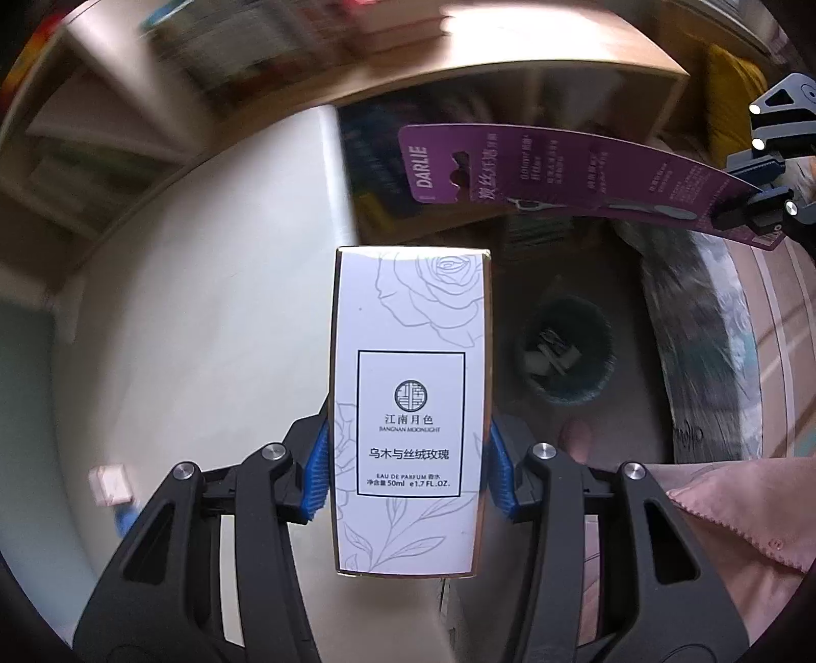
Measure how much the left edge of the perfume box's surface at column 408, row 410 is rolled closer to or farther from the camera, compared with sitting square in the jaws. farther from the camera by 1°
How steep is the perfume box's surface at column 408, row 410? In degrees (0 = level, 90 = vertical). 10°
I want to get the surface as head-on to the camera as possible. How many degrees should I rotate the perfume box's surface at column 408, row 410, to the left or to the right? 0°
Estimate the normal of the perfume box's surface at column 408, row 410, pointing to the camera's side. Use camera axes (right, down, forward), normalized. x=0.00, y=-0.12, z=-0.99
